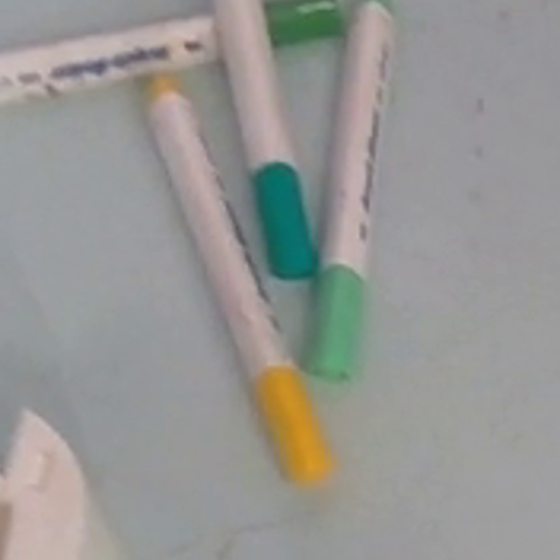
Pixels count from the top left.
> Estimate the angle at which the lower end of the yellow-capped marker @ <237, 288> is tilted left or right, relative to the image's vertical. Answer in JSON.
{"direction": "right", "degrees": 22}
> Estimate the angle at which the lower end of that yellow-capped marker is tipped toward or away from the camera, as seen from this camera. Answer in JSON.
{"direction": "toward", "degrees": 28}
